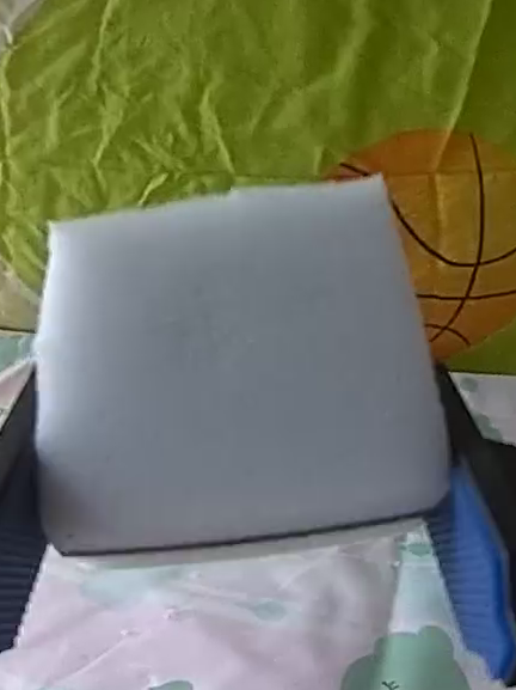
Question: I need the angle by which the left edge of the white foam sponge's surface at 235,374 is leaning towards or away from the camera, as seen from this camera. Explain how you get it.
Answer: Normal (right, down, forward): x=-0.03, y=-0.43, z=-0.90
Result: 3° away

